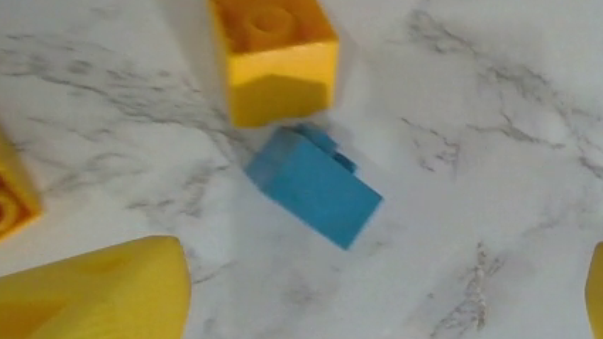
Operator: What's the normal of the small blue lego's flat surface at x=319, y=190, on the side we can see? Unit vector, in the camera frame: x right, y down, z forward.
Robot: (0.24, 0.15, -0.96)
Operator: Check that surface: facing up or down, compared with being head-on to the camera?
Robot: down
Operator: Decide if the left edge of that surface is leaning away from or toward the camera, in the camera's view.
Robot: toward the camera
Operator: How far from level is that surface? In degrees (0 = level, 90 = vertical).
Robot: 1 deg
